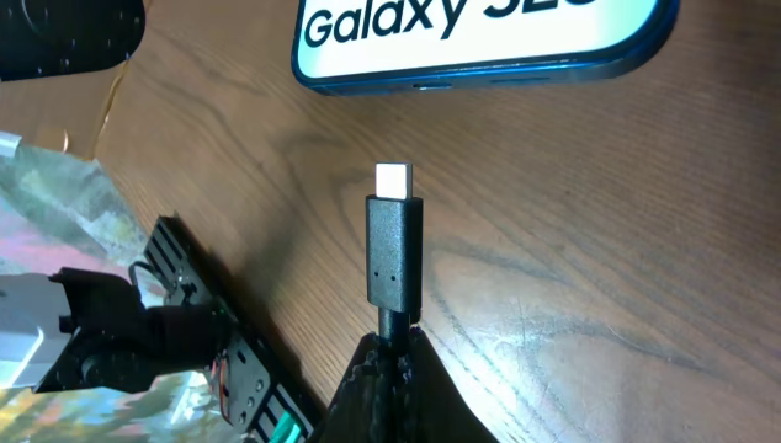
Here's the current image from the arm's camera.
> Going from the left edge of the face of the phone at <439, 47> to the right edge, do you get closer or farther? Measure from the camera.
closer
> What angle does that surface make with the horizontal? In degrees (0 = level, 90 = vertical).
5 deg
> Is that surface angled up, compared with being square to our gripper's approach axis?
yes
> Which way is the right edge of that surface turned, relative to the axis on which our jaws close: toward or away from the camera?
toward the camera
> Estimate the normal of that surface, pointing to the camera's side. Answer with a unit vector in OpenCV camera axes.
x=-0.55, y=-0.06, z=-0.84
